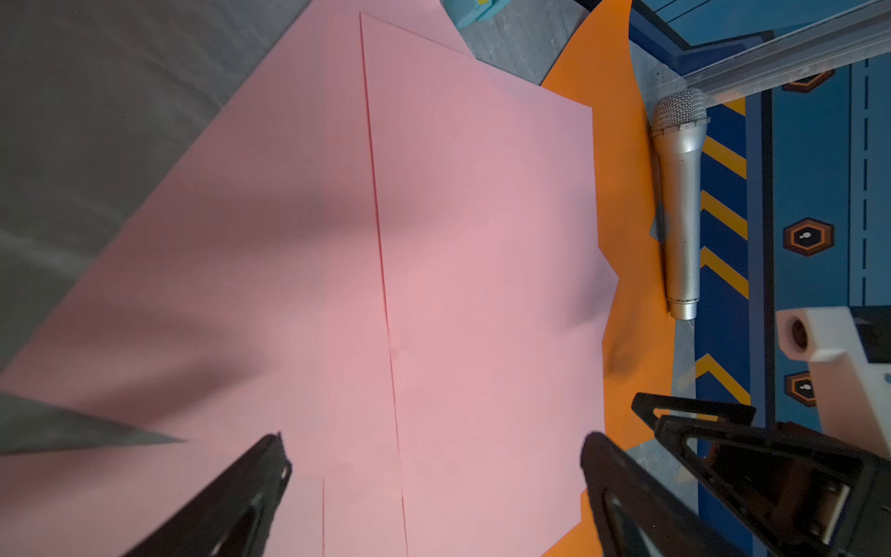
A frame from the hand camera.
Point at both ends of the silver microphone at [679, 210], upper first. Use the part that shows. [676, 92] and [683, 320]
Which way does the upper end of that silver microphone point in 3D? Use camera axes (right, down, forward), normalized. [-0.22, -0.93, -0.28]
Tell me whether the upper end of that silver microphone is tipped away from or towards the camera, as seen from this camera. Towards.
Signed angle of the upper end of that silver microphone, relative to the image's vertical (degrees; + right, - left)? -2
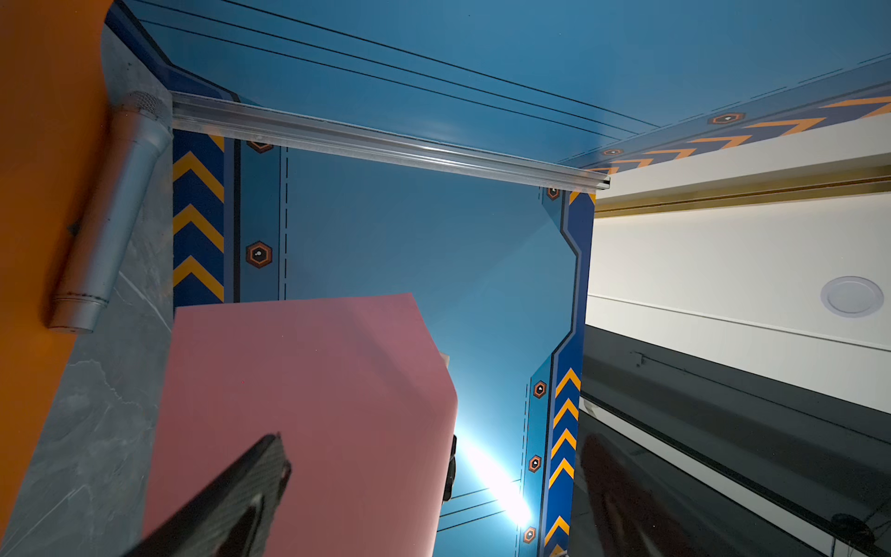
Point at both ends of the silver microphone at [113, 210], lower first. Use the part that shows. [70, 333] and [153, 95]
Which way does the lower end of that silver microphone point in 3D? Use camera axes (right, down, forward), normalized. [0.05, 0.94, -0.34]
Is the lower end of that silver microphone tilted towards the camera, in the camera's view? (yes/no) Yes.
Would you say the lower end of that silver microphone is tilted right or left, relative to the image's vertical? Left.
